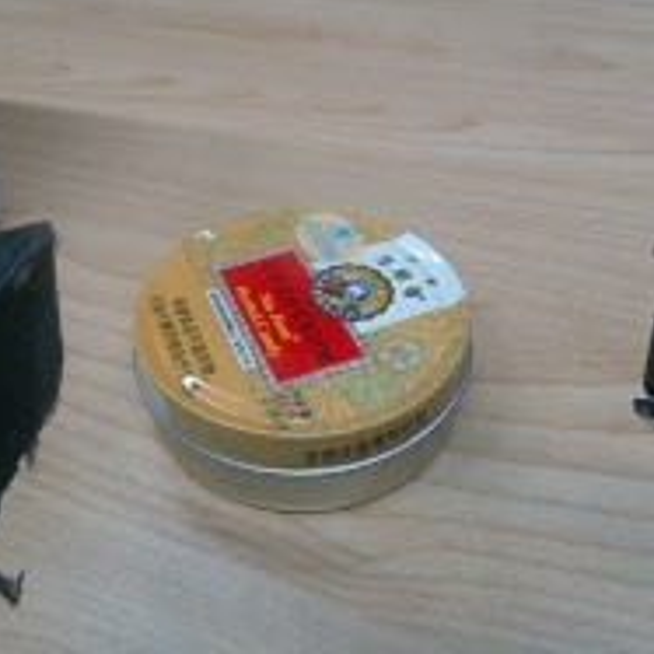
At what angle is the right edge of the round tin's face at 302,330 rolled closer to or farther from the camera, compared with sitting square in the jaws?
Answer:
2 degrees closer to the camera
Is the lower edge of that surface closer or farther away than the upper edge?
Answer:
closer
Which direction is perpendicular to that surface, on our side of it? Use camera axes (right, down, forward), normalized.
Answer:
x=0.01, y=-0.72, z=-0.70
